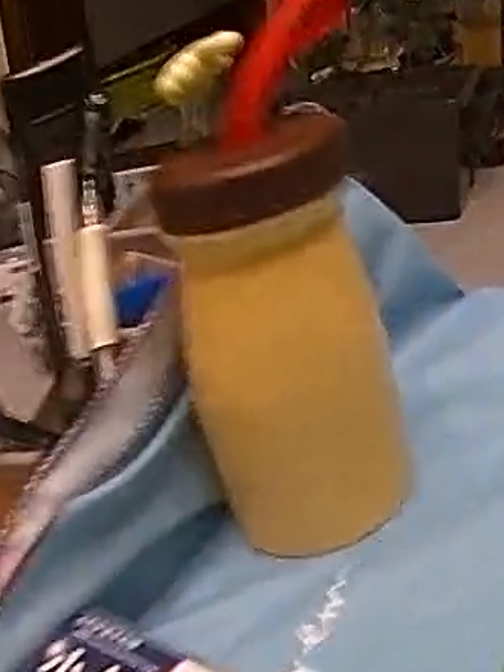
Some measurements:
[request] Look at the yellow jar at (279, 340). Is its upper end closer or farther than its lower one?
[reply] closer
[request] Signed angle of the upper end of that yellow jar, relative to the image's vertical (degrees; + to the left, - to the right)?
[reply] 14
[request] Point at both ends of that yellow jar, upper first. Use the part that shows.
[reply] (235, 132) and (337, 547)
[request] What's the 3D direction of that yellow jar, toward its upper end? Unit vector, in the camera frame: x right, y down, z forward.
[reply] [-0.28, -0.88, -0.39]
